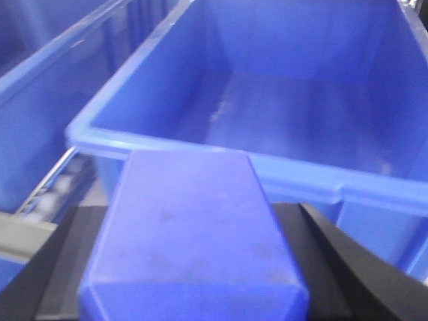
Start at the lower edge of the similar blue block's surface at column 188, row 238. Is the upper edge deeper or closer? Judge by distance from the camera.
Deeper.
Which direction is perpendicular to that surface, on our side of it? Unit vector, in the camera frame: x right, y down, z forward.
(0.01, -0.90, -0.44)
